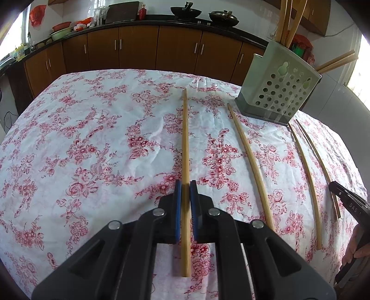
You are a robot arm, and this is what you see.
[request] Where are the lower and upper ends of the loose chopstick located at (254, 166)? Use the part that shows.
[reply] (271, 231) and (227, 103)
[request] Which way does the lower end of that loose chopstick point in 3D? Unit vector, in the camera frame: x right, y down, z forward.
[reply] [0.06, 0.79, -0.61]
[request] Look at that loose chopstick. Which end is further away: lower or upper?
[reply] Upper.
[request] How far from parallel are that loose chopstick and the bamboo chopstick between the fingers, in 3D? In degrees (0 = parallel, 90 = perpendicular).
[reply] 3°.
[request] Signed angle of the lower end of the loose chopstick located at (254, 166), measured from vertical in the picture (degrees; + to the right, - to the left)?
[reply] 19
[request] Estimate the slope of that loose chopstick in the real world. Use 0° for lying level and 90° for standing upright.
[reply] 0°.
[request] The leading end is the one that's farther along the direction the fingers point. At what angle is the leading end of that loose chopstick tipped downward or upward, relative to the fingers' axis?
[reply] Up by 37°.
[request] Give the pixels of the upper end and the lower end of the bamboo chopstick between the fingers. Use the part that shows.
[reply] (185, 88) and (185, 277)
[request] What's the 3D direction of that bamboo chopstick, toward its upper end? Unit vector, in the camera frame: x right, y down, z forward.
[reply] [0.00, -0.78, 0.63]
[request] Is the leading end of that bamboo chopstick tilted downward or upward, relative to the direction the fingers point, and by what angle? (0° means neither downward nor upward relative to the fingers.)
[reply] Up by 36°.
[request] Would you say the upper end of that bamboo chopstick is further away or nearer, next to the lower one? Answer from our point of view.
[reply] Further away.
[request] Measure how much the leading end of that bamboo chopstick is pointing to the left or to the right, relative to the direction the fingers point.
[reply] 0°.
